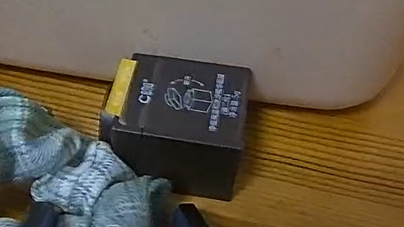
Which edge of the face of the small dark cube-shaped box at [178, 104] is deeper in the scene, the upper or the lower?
Upper

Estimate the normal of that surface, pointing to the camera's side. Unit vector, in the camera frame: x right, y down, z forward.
(0.06, -0.59, -0.81)

